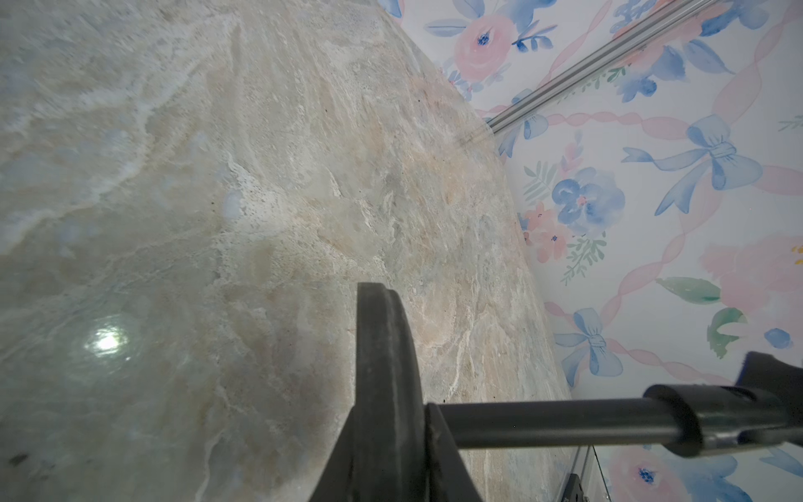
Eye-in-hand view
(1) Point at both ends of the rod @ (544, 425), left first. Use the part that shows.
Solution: (440, 429) and (678, 419)
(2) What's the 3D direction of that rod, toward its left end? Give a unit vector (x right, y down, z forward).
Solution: (-1.00, 0.02, -0.04)
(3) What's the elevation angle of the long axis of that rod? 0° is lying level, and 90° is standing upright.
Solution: 48°
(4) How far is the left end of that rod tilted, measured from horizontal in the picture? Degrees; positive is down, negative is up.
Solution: 2
